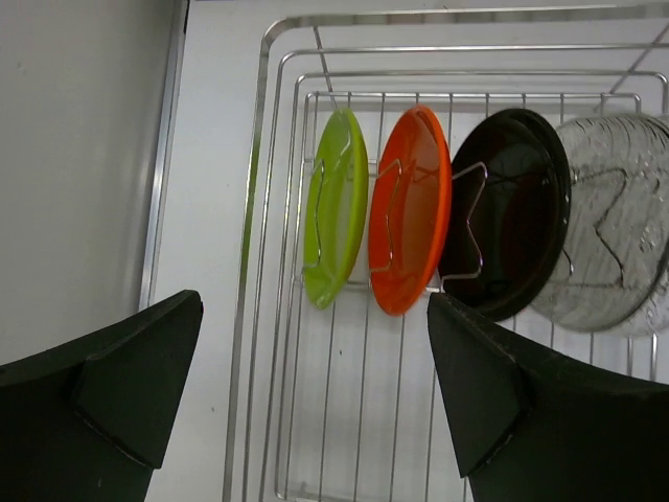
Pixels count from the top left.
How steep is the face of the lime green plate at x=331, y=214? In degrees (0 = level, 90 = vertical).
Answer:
63 degrees
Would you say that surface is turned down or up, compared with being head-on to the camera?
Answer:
up
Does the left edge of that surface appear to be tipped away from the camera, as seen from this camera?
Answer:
yes
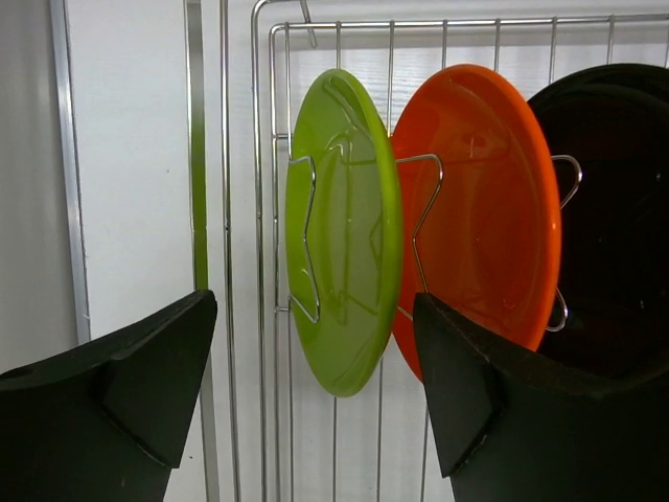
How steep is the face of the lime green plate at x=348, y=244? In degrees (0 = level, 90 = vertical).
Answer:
63 degrees
